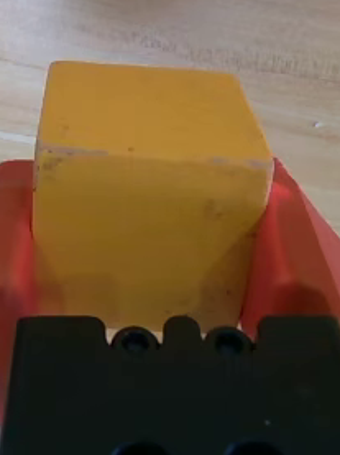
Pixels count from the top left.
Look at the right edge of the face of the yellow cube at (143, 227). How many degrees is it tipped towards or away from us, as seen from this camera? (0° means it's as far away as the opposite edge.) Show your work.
Normal (right, down, forward): x=0.10, y=0.58, z=-0.81
Result: 4° away
